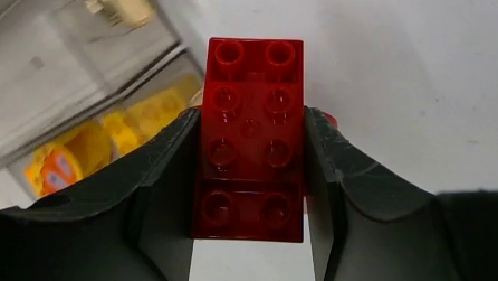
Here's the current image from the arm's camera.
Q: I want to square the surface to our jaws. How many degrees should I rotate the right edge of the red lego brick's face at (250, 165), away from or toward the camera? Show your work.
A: Normal (right, down, forward): [-0.06, -0.15, -0.99]
Line between the fingertips: [1.00, 0.00, -0.05]
Result: turn it away from the camera by 1 deg
